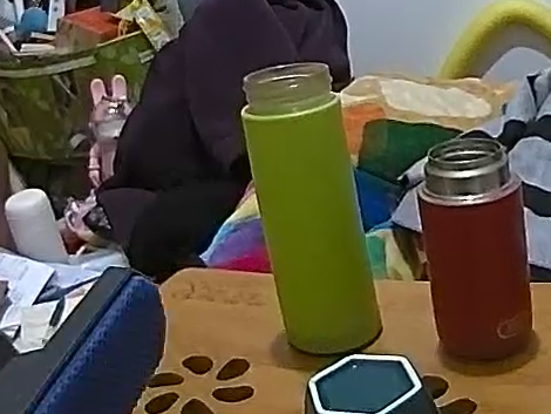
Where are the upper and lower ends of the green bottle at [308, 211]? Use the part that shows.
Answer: [279, 65] and [342, 355]
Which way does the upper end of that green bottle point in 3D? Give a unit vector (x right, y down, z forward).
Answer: x=-0.20, y=-0.92, z=-0.34
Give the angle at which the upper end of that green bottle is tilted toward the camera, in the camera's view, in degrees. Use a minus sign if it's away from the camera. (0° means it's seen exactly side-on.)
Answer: 22
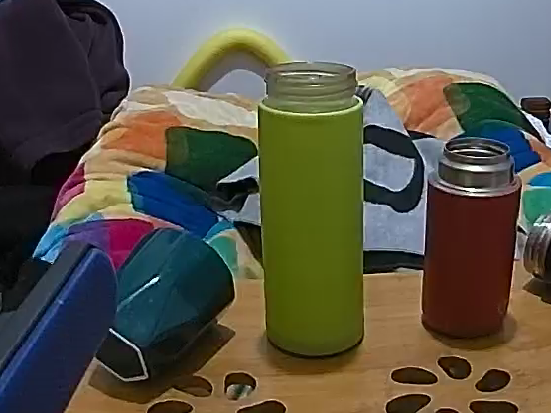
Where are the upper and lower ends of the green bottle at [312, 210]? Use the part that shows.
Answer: [306, 62] and [320, 356]
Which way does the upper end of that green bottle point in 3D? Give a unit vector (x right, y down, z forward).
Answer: x=-0.05, y=-0.92, z=-0.38
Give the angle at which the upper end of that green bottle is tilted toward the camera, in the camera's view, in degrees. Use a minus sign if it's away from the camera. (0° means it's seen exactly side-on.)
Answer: 24
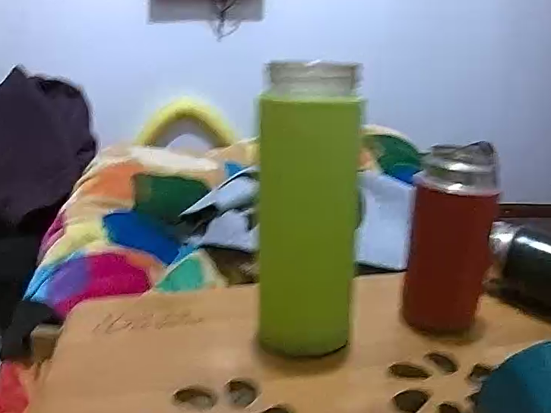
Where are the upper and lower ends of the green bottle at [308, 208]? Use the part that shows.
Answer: [314, 62] and [302, 356]
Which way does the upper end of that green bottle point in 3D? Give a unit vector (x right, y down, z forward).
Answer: x=0.01, y=-0.95, z=-0.30
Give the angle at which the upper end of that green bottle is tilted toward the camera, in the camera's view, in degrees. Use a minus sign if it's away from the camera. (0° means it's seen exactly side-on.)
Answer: 20
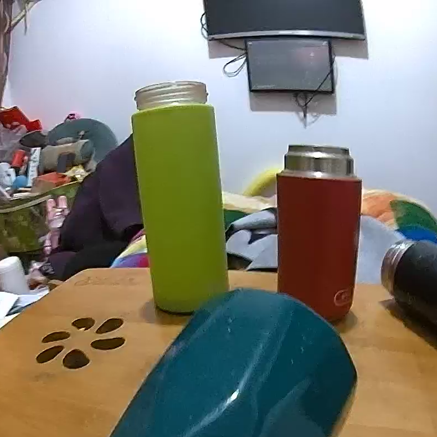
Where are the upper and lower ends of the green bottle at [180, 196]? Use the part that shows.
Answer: [174, 82] and [189, 312]
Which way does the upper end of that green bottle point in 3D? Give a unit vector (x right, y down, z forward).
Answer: x=-0.03, y=-0.98, z=-0.18
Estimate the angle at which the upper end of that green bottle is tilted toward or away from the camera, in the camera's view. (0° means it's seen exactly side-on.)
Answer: 7 degrees toward the camera.
